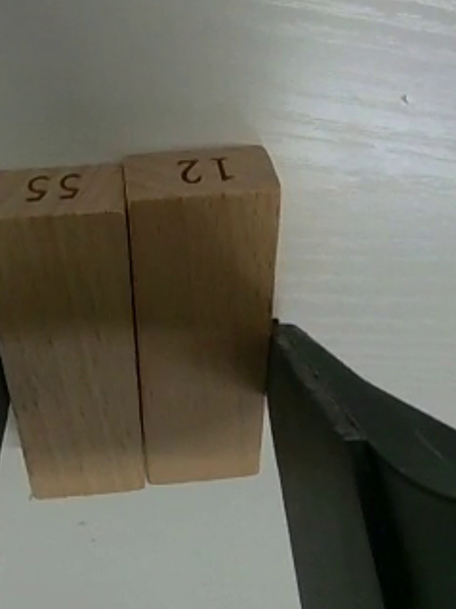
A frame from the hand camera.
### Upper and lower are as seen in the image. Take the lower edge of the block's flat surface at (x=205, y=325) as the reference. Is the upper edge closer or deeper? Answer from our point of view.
Closer

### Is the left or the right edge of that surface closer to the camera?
Left

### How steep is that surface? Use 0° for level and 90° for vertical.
1°

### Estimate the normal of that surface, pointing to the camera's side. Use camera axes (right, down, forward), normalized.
x=0.16, y=0.65, z=-0.74

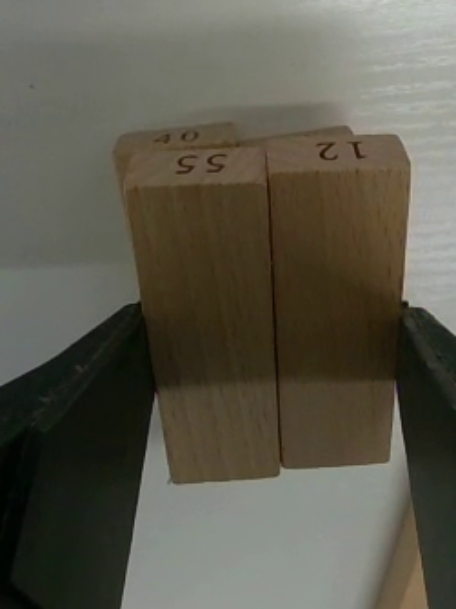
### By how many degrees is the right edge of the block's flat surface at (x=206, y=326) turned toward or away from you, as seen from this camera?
Toward by 5°

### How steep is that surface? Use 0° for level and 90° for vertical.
5°

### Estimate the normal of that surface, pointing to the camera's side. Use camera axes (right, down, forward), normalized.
x=-0.05, y=0.56, z=-0.83

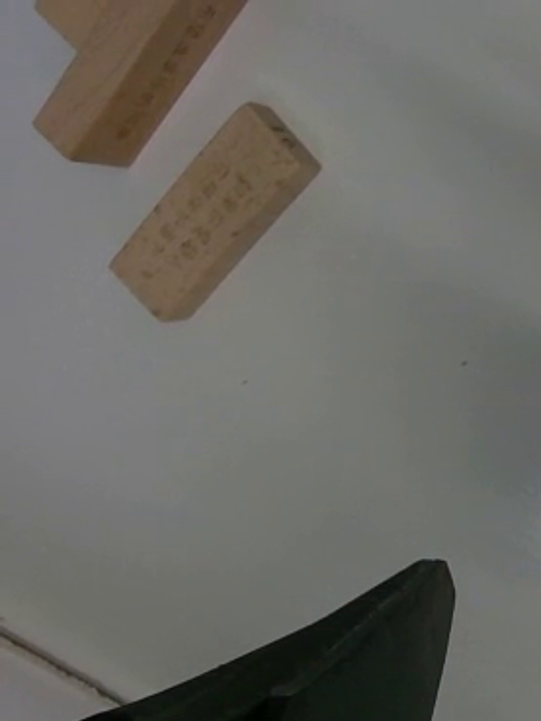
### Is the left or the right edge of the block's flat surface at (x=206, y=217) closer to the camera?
Right

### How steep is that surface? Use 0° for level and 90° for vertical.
0°

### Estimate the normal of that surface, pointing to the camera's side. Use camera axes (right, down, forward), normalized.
x=-0.52, y=0.17, z=-0.84

